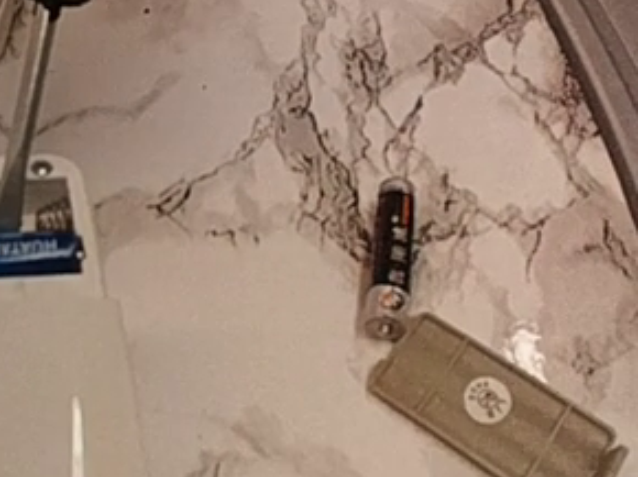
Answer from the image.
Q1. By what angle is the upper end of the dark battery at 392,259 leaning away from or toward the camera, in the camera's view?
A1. 34 deg away

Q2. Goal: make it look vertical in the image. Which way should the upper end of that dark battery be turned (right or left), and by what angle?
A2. turn it 6 deg left

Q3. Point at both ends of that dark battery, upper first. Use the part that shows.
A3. 399,179 and 381,339

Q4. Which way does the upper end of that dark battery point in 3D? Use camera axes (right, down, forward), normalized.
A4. [0.14, -0.81, 0.57]

